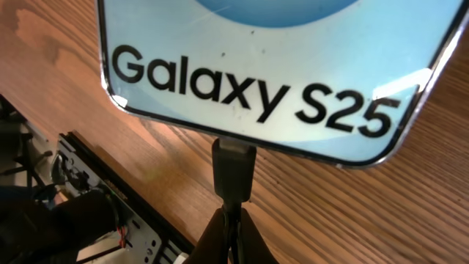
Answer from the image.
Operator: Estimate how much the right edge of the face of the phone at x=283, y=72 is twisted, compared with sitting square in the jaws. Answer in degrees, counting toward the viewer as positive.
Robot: 12
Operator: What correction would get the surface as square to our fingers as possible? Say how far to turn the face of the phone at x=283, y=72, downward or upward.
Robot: Turn it down by 3 degrees.
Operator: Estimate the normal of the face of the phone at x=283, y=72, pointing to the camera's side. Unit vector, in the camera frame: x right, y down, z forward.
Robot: [-0.21, 0.36, -0.91]
